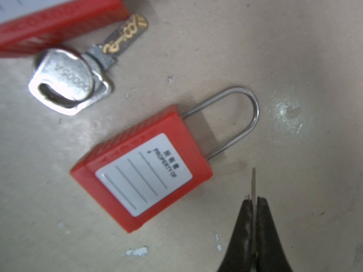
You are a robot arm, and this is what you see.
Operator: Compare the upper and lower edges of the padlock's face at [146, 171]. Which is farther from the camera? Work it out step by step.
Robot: Normal (right, down, forward): [0.06, 0.32, -0.95]
Result: Lower.
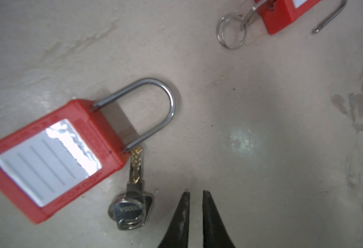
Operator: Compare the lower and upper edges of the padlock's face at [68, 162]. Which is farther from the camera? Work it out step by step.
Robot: Normal (right, down, forward): [0.20, 0.10, -0.98]
Result: Lower.
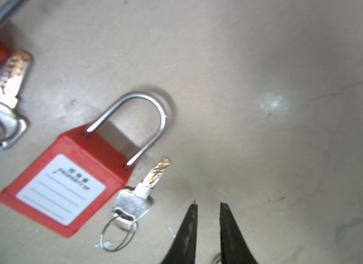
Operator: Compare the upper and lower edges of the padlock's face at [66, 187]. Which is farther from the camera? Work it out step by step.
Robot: Normal (right, down, forward): [0.05, 0.26, -0.97]
Result: Lower.
